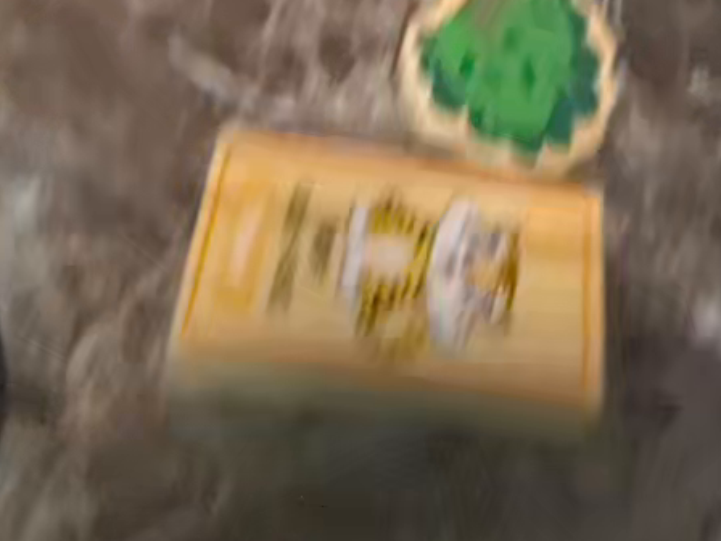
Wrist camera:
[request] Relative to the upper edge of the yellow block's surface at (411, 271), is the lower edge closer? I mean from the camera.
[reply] yes
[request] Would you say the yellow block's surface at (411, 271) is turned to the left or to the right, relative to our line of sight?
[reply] right
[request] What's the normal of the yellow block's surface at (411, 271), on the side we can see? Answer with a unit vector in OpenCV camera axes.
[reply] x=0.11, y=-0.34, z=-0.93
